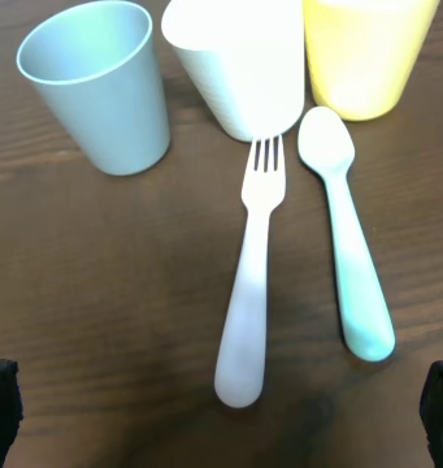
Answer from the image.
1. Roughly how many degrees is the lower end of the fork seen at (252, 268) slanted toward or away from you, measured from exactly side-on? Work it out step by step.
Ends: lower (234, 407); upper (270, 134)
Axis, upper to lower (right, down, forward): [-0.15, 0.80, -0.59]
Result: Toward by 36 degrees
